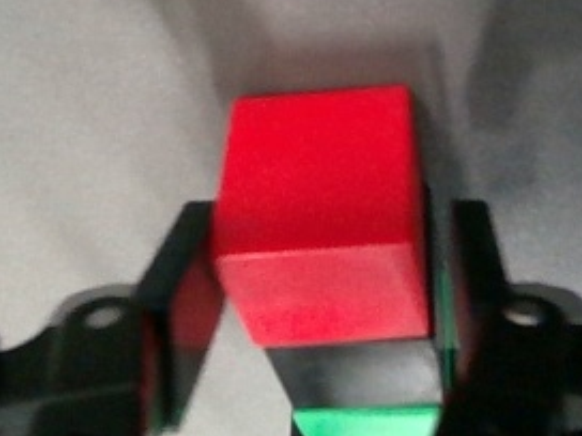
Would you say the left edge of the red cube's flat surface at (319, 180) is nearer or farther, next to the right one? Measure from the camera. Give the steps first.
Normal (right, down, forward): (-0.22, -0.42, -0.88)
Result: Farther.

